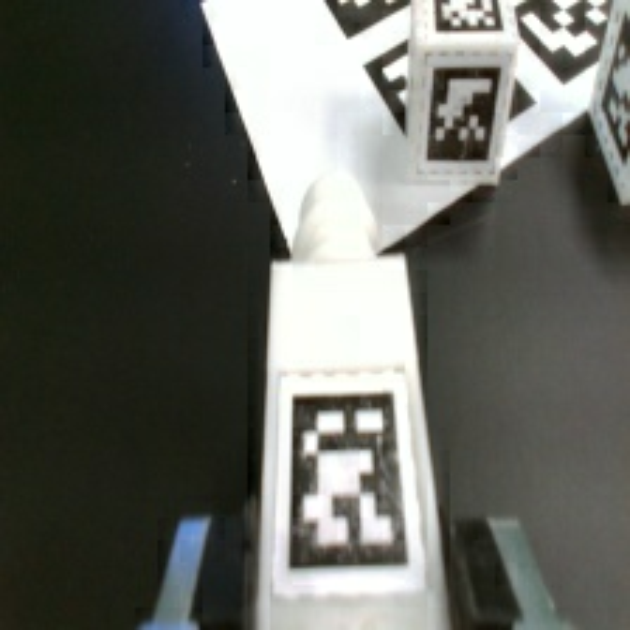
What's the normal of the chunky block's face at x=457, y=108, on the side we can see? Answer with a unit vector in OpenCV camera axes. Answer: [-0.12, 0.72, -0.68]
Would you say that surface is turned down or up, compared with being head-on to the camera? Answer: down
